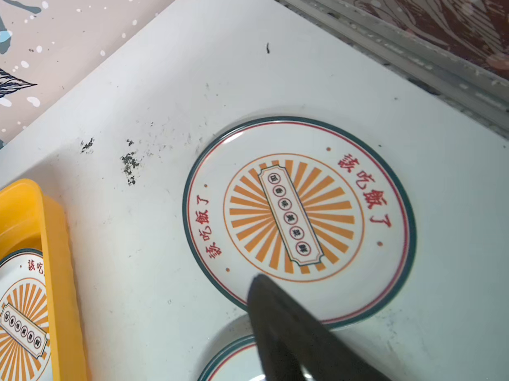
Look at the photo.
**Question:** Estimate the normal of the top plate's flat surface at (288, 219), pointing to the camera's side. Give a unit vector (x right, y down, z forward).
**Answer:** (-0.11, -0.30, -0.95)

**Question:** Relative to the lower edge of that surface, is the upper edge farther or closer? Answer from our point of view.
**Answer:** farther

